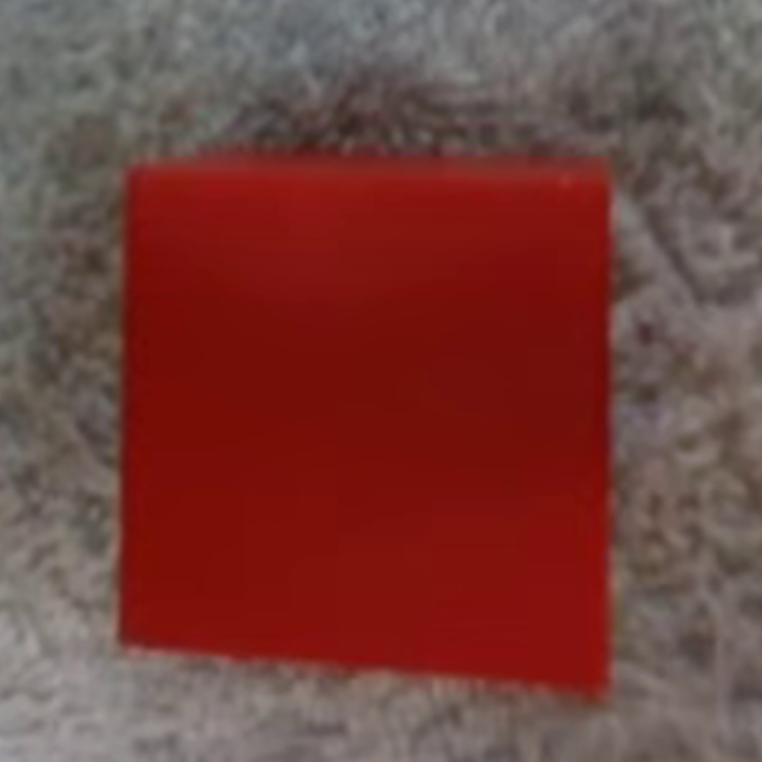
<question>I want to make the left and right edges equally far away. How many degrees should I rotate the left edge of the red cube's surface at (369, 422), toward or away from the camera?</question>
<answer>turn it 7° toward the camera</answer>
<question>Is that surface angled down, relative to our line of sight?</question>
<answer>yes</answer>
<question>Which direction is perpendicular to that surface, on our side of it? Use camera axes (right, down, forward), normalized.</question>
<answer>(-0.12, 0.13, -0.98)</answer>
